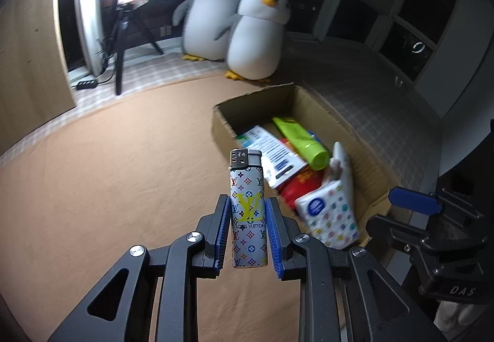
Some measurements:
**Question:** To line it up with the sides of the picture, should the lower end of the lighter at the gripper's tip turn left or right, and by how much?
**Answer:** turn it 3° left

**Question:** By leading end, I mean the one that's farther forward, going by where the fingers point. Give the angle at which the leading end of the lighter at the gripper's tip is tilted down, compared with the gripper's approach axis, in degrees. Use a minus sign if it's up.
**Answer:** -50

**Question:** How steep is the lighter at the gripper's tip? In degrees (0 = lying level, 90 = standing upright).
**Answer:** 11°

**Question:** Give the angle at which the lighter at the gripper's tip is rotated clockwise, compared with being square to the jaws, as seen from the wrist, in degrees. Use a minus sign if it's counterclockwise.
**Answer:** -4

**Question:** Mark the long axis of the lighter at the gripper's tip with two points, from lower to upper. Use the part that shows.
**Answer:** (251,267) and (244,148)

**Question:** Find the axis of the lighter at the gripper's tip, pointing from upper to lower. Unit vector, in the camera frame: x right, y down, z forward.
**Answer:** x=0.05, y=0.95, z=-0.31

